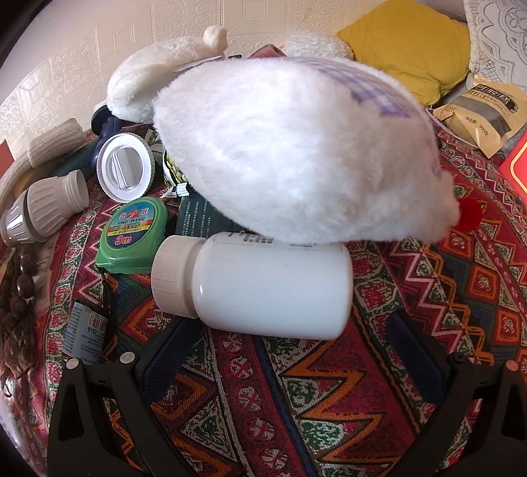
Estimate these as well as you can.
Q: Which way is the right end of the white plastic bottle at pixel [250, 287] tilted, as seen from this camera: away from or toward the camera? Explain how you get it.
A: Ends: right [352, 295]; left [150, 272]
Axis, left to right (right, down, forward): x=0.98, y=0.08, z=-0.16
Result: toward the camera
